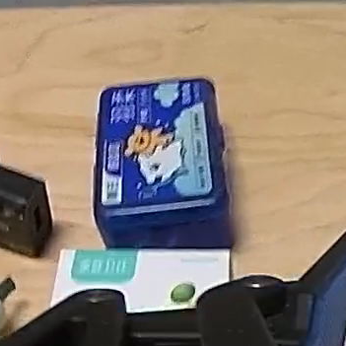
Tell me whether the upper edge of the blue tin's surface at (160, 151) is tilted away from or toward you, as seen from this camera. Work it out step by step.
Normal (right, down, forward): (-0.13, -0.72, -0.68)
Result: Away.

